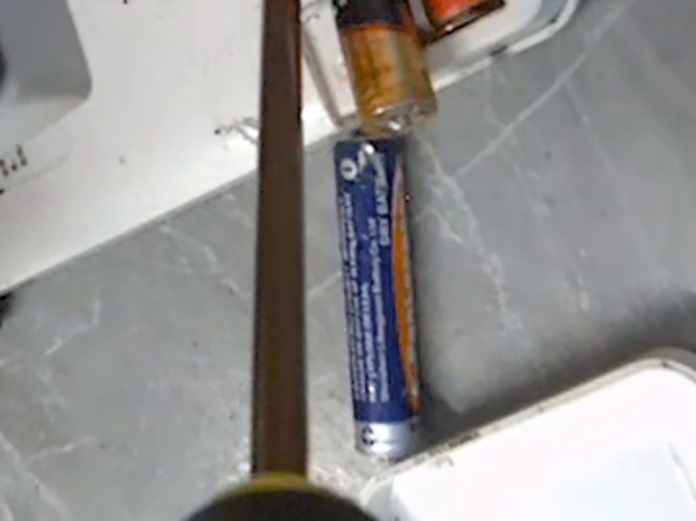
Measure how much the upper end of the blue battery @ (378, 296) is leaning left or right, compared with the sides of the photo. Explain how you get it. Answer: Ends: upper (369, 141); lower (388, 457)
Result: 4 deg left
